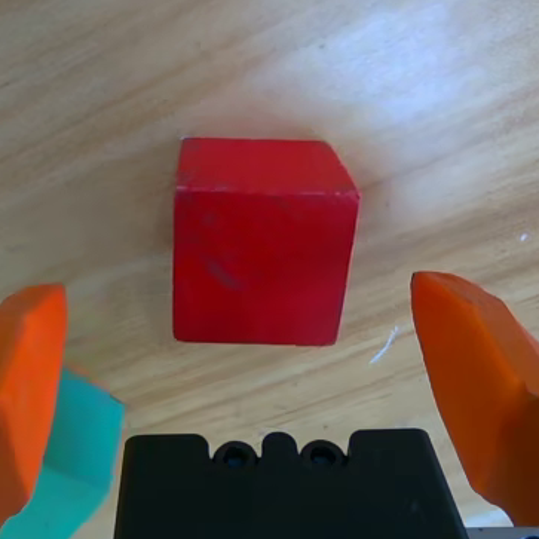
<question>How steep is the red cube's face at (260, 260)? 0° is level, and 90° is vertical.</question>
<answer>1°</answer>
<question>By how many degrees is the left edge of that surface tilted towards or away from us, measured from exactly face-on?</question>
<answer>towards us by 5°</answer>
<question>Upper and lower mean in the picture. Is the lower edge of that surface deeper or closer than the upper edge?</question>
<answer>deeper</answer>
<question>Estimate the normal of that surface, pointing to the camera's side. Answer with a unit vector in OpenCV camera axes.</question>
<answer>x=0.09, y=0.49, z=-0.87</answer>
